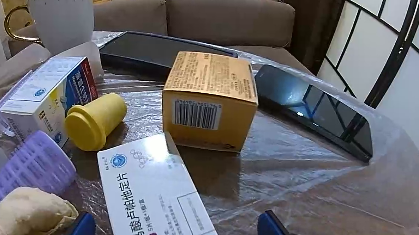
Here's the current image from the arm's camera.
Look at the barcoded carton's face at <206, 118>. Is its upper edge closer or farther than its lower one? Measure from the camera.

Closer.

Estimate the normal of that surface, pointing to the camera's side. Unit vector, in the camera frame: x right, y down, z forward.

(-0.07, 0.64, -0.77)

